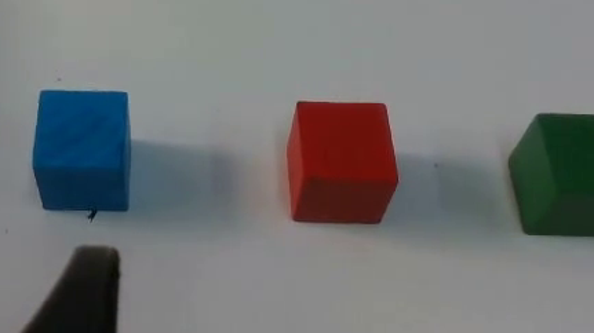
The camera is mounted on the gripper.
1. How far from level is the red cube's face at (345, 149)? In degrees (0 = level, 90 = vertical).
1°.
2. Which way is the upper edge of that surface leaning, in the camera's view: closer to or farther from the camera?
Farther.
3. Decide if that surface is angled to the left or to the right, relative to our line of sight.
Right.
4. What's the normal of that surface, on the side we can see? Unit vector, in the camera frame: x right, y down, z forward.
x=0.13, y=-0.52, z=-0.85
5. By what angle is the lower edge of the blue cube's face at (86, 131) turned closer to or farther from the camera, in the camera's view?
34° closer.
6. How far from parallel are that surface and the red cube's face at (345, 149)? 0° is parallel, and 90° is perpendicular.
0°.
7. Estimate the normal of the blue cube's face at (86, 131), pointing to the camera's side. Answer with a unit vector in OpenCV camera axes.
x=0.13, y=-0.52, z=-0.84
